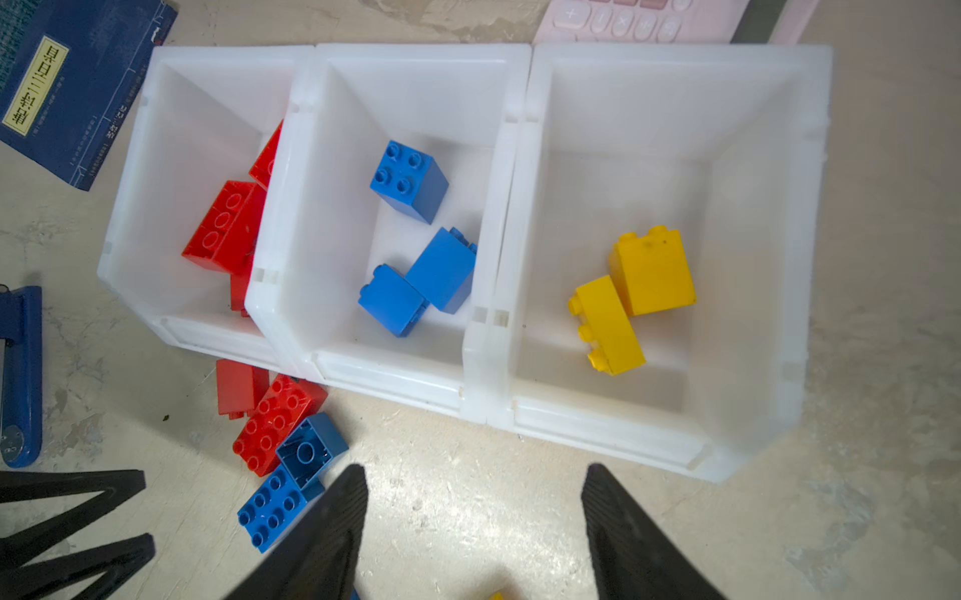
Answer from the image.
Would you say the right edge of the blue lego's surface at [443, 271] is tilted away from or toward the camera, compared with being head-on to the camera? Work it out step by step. Normal (right, down, forward): [-0.09, -0.04, -1.00]
Result: Toward the camera.
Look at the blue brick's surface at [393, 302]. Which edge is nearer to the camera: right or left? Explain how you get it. Normal (right, down, forward): [-0.13, -0.09, -0.99]
Result: The right edge.
